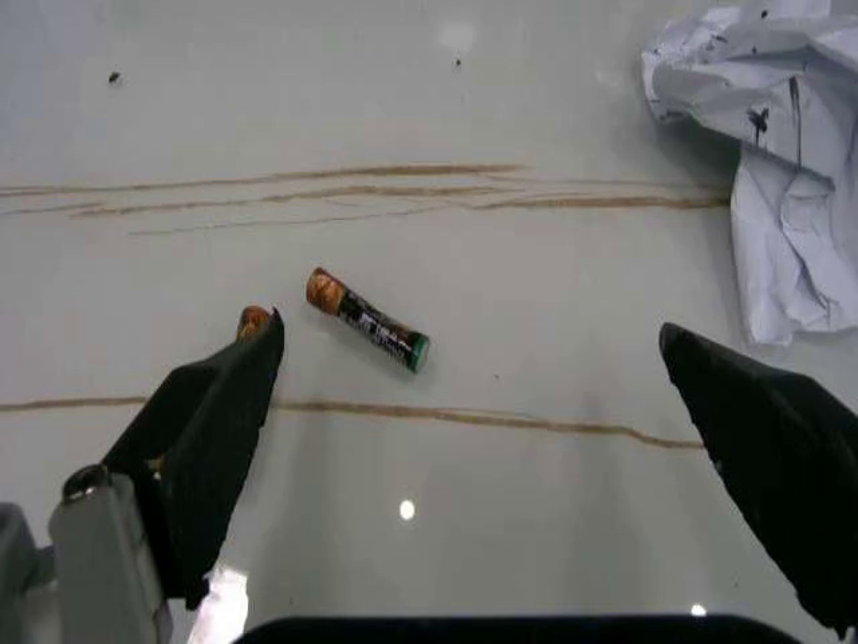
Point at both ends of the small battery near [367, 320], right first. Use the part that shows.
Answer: [425, 359] and [308, 280]
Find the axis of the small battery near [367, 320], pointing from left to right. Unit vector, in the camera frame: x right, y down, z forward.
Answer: x=0.86, y=0.41, z=-0.29
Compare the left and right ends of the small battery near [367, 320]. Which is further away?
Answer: Left.
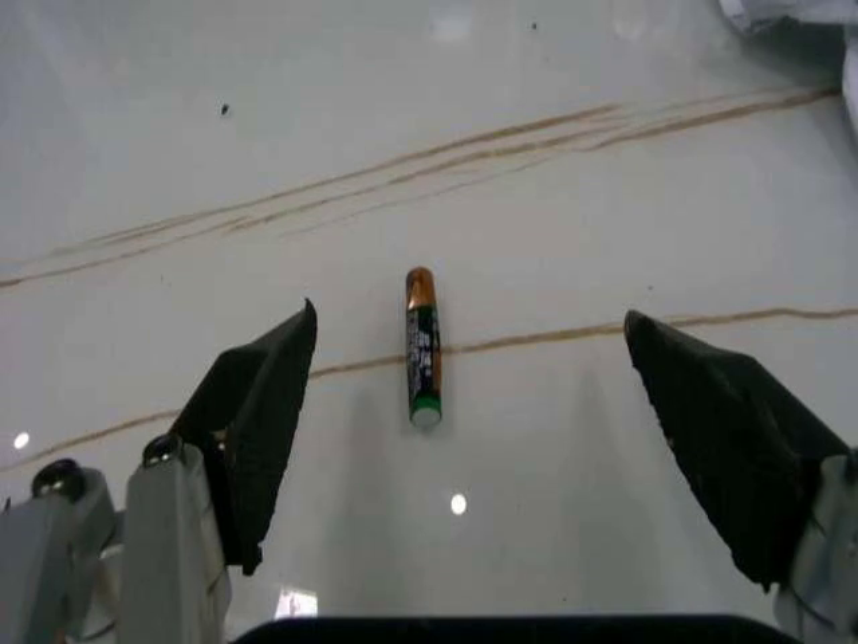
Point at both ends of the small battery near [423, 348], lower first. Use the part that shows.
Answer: [425, 429] and [420, 267]
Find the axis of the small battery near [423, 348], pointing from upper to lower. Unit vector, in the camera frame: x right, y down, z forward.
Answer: x=0.04, y=0.81, z=-0.58
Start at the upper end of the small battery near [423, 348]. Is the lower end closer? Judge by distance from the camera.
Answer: Yes.
